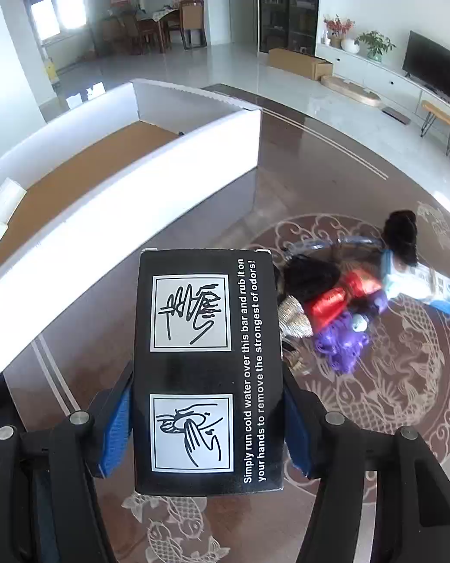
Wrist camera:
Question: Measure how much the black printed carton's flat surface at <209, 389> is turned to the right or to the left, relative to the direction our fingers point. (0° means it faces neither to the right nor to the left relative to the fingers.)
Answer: 0°

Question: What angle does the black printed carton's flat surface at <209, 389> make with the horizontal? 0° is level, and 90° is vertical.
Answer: 6°

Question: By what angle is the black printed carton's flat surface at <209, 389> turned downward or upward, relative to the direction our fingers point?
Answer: Upward by 36°

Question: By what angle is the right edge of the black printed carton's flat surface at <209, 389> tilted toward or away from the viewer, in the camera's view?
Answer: Away from the viewer by 1°

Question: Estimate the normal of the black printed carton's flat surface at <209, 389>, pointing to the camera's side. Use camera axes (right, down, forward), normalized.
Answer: (0.07, -0.42, -0.91)

